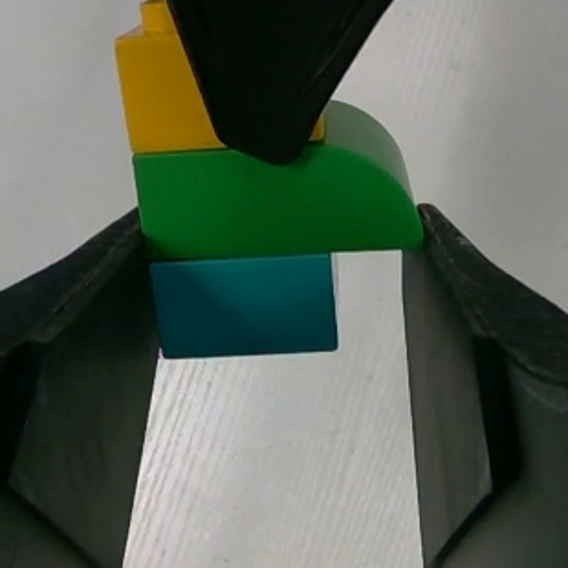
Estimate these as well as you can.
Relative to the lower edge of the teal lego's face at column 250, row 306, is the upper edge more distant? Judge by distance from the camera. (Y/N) N
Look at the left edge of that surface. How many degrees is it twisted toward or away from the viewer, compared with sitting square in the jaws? 1° away from the viewer
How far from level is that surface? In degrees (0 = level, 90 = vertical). 31°
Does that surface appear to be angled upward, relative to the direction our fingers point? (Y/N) Y
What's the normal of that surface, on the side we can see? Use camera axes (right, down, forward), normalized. [-0.05, 0.45, -0.89]
